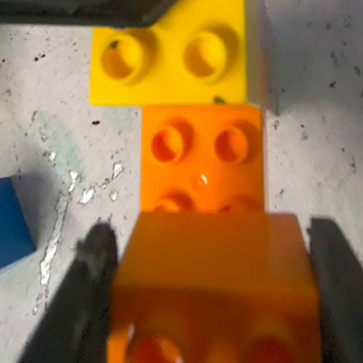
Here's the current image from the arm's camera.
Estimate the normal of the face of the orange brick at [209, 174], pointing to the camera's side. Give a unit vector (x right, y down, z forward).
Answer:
(-0.12, 0.09, -0.99)
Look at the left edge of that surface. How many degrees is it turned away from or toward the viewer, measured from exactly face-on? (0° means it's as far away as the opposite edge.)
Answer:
away by 4 degrees
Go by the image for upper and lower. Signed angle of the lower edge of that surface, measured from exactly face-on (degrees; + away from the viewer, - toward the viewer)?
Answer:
5
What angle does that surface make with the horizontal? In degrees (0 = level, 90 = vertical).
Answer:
4 degrees
